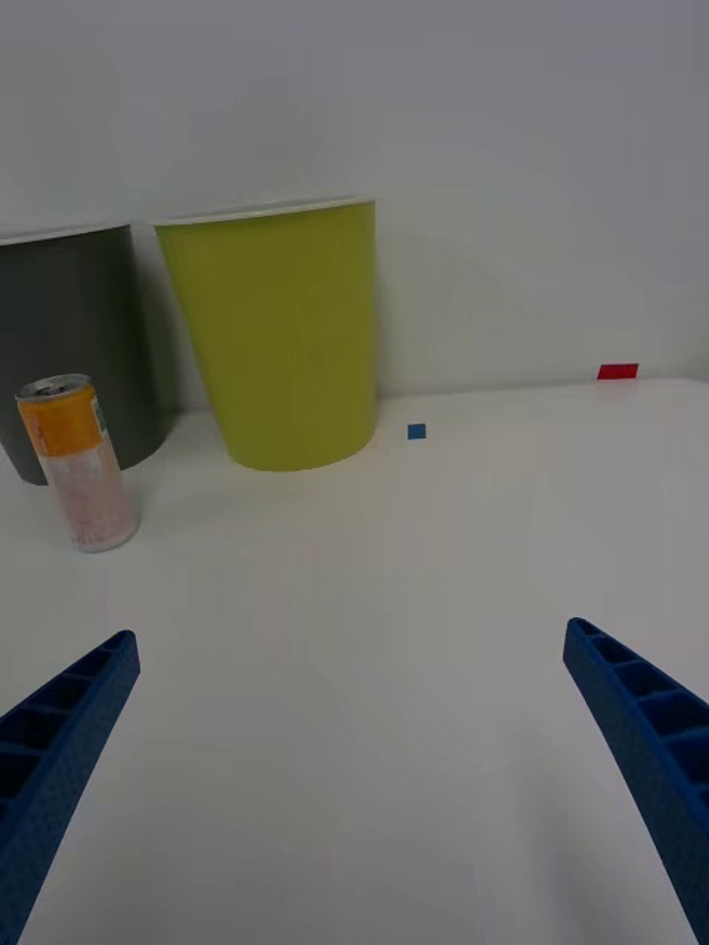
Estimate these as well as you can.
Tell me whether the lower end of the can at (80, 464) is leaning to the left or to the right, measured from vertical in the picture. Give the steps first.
Ends: lower (112, 547); upper (48, 377)
Result: Right.
